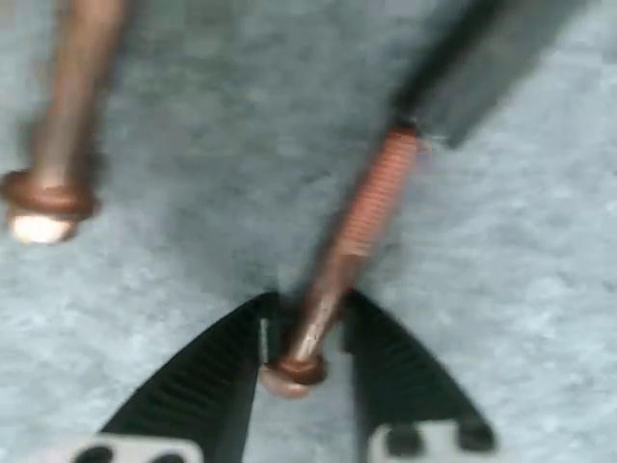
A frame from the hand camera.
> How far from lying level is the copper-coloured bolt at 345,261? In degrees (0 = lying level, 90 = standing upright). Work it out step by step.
Ends: upper 408,127; lower 281,397
Axis, lower to upper (right, down, forward): [0.38, -0.88, -0.28]
Up: [0.04, 0.48, -0.87]
Result: 9 deg
